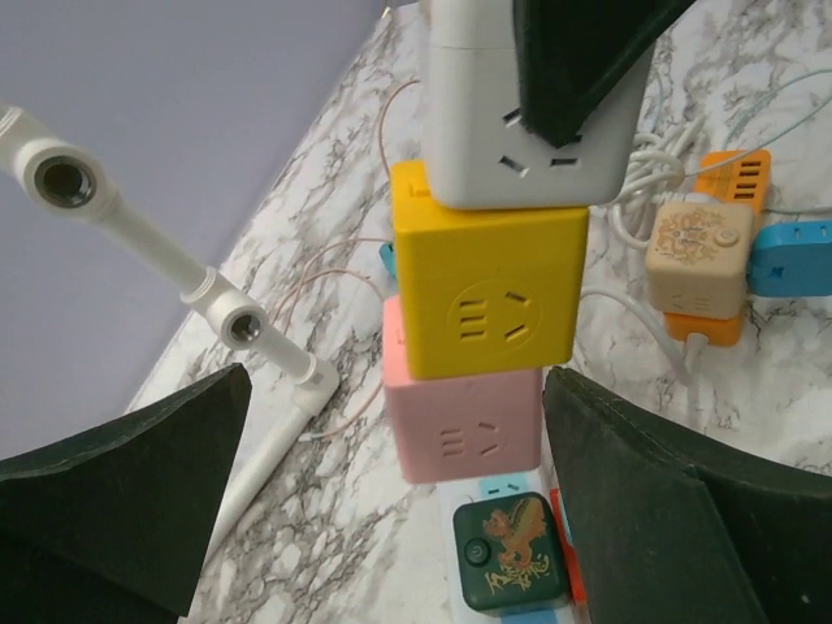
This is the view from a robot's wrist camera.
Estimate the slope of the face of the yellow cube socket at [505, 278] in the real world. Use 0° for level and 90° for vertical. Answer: 73 deg.
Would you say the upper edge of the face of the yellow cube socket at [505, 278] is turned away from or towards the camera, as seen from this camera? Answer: Towards.
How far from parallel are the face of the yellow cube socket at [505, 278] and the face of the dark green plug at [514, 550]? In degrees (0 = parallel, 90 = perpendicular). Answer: 72 deg.
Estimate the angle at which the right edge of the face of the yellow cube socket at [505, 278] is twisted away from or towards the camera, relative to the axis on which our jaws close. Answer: Away by 3 deg.
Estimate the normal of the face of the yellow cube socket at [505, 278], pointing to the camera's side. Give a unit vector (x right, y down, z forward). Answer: (0.05, 0.58, -0.81)
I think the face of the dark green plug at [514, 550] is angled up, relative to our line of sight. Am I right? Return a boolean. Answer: True
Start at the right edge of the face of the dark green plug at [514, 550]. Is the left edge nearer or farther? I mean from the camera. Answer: Farther.
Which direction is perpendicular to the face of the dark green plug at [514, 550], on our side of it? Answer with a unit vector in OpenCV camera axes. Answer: (-0.32, -0.54, -0.78)
